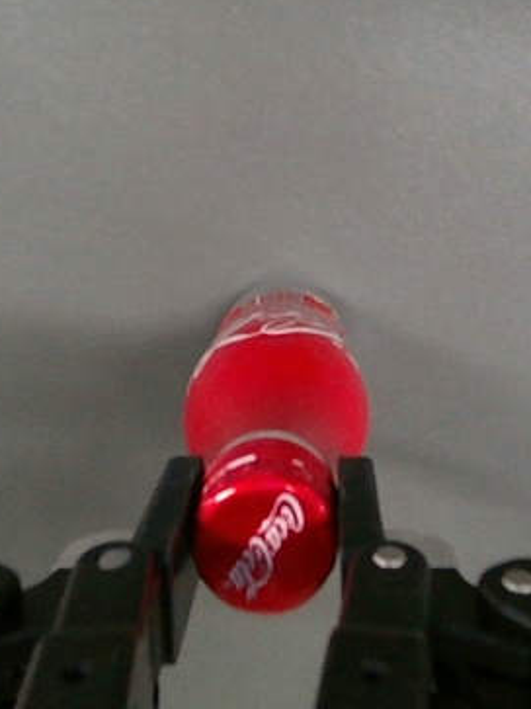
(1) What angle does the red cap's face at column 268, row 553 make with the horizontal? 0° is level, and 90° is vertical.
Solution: 1 deg
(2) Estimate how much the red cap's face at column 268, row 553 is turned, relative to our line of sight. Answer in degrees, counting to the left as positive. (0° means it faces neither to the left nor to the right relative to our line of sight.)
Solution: 4
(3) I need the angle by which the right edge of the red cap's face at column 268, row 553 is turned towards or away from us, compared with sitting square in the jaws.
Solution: 0 deg
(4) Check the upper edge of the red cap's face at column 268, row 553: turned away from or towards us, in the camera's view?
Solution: Towards
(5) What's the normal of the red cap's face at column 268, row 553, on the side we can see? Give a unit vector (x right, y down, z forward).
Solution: x=-0.07, y=0.22, z=-0.97
